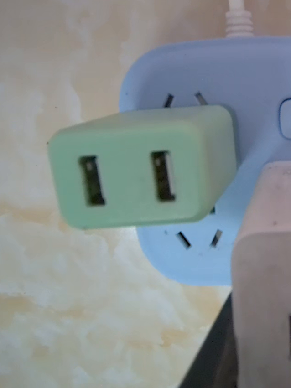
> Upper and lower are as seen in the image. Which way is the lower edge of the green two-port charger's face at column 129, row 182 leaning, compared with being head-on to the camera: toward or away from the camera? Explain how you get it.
Normal (right, down, forward): [-0.35, 0.28, -0.89]
Result: Away
